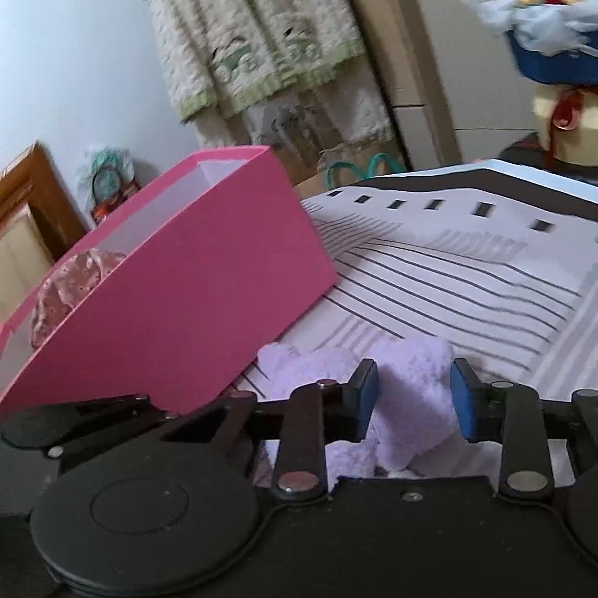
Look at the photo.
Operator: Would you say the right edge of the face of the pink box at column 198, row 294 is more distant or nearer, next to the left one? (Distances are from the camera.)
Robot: More distant.
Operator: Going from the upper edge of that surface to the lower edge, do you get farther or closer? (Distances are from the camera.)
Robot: Farther.
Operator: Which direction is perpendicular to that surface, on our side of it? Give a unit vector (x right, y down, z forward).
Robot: x=0.52, y=0.28, z=-0.81
